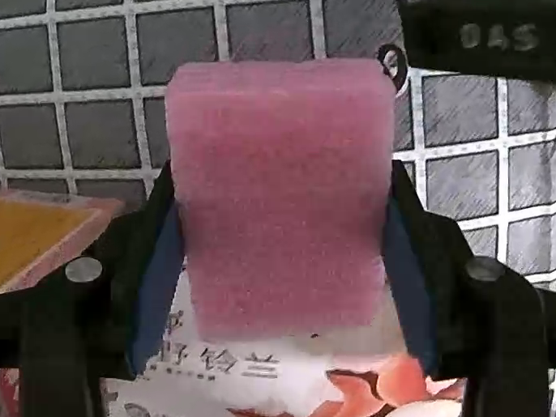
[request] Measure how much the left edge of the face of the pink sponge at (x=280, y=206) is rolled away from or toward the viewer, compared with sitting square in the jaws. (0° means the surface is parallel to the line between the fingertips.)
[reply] Toward by 2 deg
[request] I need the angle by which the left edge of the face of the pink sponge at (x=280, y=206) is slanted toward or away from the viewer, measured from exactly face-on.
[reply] Toward by 3 deg
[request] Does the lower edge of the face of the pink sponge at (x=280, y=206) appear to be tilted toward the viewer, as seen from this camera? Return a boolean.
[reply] False
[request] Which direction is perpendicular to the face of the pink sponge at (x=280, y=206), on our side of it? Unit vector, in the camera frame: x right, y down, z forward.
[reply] x=0.03, y=0.49, z=-0.87
